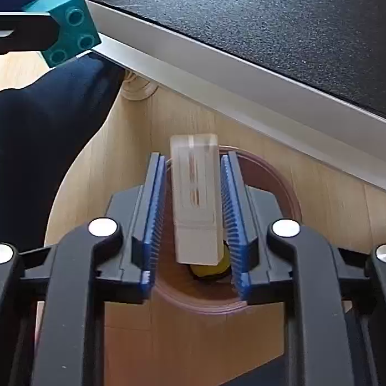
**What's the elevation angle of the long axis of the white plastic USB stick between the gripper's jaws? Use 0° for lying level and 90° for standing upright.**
15 degrees

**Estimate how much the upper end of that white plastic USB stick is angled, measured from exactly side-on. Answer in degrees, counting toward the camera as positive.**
3

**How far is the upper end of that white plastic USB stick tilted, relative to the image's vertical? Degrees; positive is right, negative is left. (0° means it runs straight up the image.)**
-2

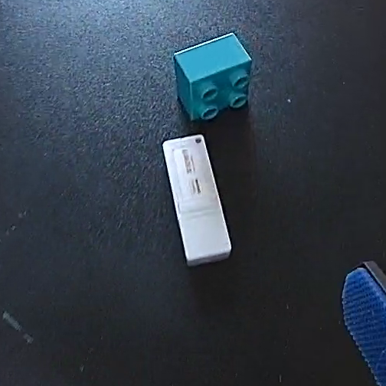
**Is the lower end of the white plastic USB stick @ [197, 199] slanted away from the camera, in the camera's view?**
no

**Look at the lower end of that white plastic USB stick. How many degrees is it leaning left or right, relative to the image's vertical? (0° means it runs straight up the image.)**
right by 14 degrees

